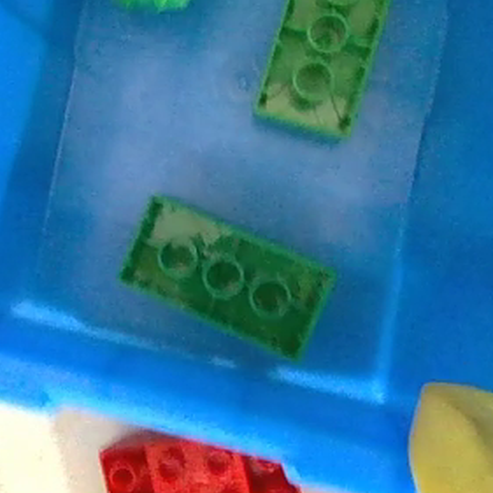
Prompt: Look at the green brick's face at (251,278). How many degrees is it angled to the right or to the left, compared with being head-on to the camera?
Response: left by 3 degrees

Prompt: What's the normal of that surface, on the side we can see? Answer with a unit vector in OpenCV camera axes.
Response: (-0.06, 0.05, -1.00)

